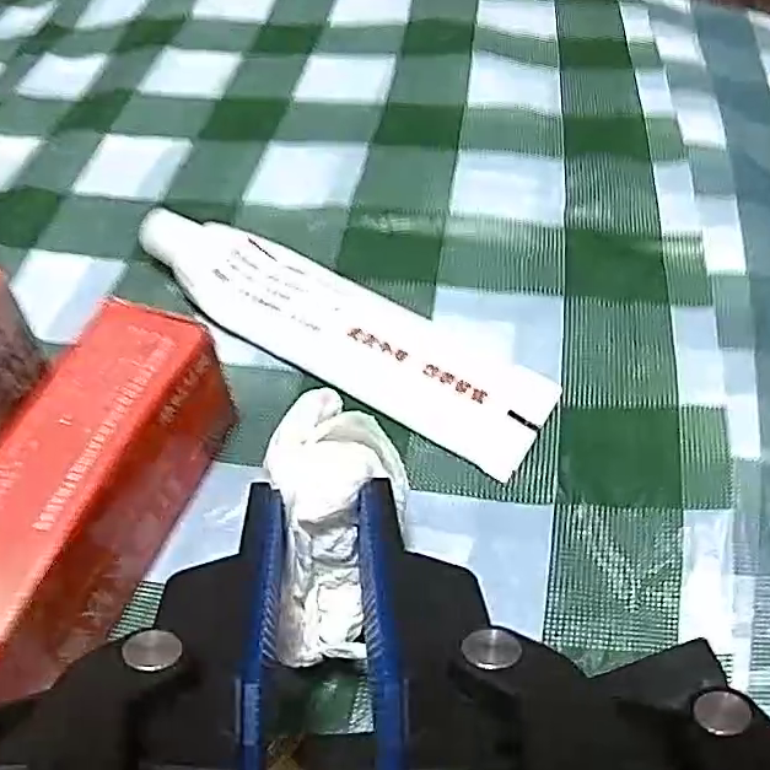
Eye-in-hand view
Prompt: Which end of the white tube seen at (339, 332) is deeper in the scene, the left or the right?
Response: left

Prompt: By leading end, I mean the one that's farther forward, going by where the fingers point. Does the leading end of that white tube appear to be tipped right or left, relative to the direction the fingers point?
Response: left

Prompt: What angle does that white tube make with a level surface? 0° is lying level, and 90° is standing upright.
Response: 5 deg

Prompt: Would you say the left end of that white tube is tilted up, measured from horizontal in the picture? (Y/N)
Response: Y

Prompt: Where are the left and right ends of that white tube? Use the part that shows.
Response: (141, 224) and (537, 440)

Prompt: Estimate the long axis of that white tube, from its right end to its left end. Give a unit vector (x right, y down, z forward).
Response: [-0.84, -0.47, 0.27]

